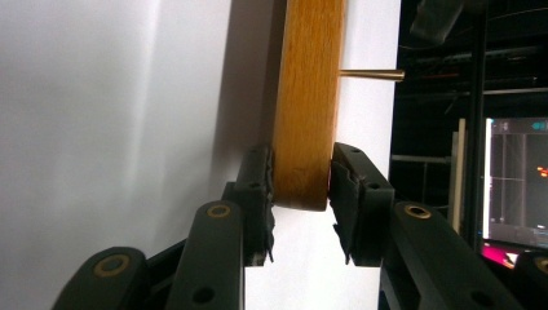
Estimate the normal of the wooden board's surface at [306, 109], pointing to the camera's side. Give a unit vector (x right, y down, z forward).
[0.02, 0.05, -1.00]
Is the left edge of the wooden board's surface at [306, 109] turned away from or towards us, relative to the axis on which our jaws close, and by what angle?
Towards by 1 degree.
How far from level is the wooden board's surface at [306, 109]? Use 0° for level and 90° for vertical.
56 degrees.
